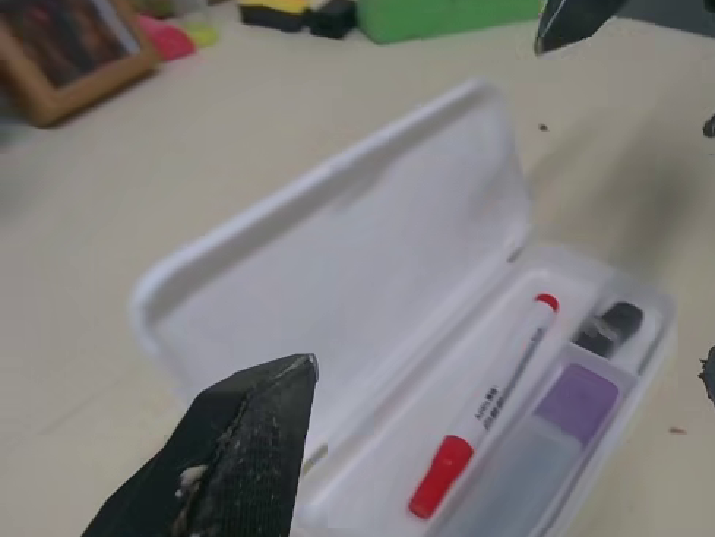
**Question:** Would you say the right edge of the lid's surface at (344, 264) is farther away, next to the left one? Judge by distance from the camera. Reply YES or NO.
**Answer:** YES

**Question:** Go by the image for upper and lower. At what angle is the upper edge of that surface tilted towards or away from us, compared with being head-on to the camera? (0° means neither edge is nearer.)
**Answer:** 7° towards

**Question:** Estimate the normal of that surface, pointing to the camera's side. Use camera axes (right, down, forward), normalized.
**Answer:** (0.64, 0.10, -0.76)

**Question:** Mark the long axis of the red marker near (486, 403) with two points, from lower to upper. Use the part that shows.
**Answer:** (417, 515) and (552, 296)

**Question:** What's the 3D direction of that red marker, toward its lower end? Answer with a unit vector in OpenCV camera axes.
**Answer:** (-0.56, 0.52, -0.64)

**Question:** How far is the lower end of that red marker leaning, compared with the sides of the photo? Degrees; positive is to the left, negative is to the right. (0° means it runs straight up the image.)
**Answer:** 32

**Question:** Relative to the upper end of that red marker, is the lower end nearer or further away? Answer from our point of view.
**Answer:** nearer

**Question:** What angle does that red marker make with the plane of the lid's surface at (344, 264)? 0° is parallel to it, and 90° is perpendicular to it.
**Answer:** 10°

